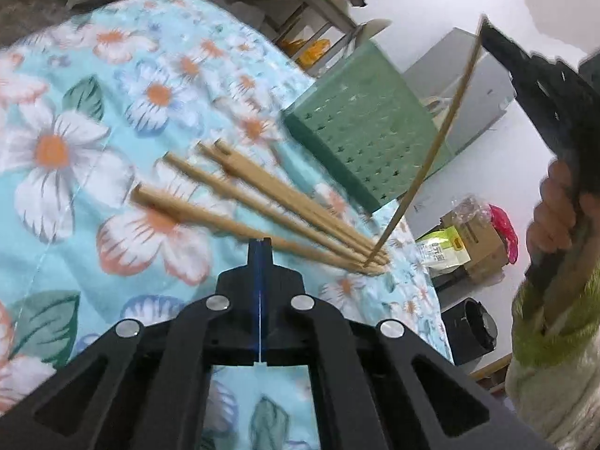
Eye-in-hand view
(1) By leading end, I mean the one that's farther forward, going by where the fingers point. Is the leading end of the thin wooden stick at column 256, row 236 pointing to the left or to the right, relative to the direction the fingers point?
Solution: Right
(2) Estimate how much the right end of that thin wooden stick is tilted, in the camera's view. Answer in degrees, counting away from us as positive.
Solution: 48
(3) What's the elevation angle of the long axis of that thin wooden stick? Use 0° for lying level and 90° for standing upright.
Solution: 1°
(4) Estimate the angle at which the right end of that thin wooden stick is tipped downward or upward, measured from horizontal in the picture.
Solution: 19° down
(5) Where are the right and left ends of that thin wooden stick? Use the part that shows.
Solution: column 381, row 274 and column 132, row 189
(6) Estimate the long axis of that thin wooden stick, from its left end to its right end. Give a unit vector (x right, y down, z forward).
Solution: [0.65, 0.27, 0.71]
